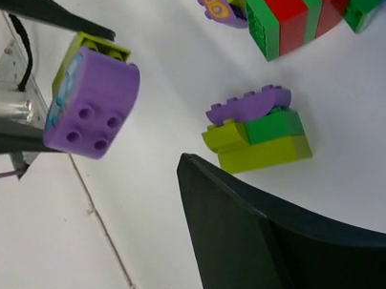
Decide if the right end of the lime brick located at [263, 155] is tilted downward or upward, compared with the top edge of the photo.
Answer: Up.
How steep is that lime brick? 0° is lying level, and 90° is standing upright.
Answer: 1 degree.
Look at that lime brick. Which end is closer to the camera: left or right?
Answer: Right.
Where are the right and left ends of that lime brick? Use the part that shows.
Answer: [308, 145] and [220, 165]
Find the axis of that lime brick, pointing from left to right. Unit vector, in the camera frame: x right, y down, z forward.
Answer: x=0.82, y=-0.24, z=-0.51
